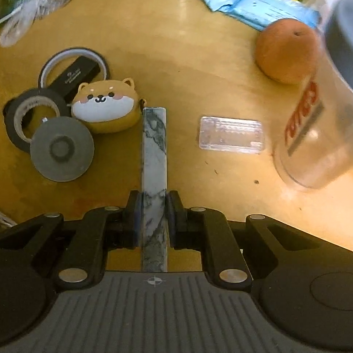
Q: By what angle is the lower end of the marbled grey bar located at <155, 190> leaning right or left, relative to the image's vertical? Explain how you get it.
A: Ends: lower <153, 271>; upper <157, 107>
Result: left by 1°
